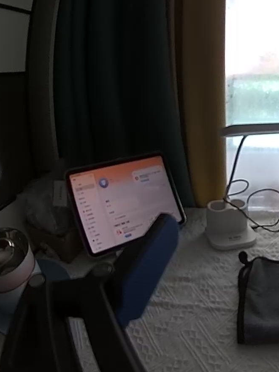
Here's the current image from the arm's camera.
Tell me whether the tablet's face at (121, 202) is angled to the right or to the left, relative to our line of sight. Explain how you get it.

Normal (right, down, forward): (0.35, -0.17, -0.92)
Result: right

